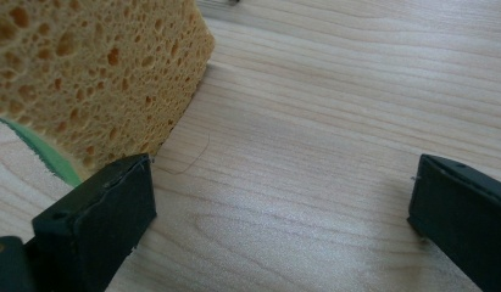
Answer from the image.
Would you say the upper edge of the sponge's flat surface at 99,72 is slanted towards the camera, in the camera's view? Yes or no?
yes

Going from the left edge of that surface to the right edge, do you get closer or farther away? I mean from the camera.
farther away

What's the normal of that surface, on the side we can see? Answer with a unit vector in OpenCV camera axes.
[0.91, 0.32, -0.27]

